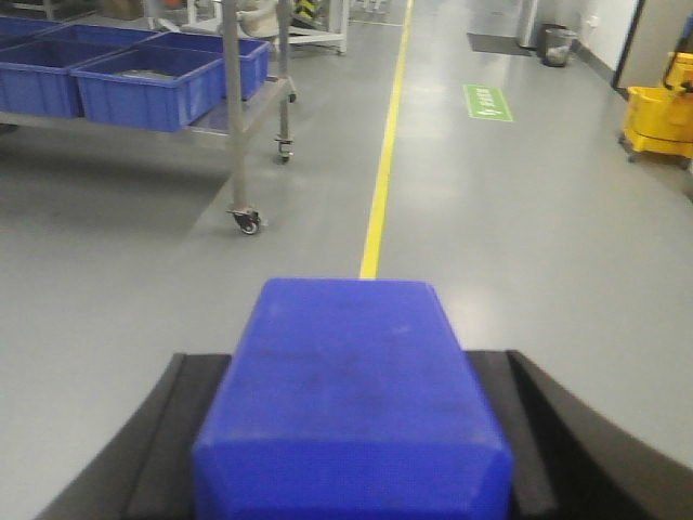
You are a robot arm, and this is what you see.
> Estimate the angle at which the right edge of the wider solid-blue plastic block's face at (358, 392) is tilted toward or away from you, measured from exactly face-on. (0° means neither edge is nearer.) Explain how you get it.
Normal (right, down, forward): [-0.01, -0.92, -0.39]
Result: 0°
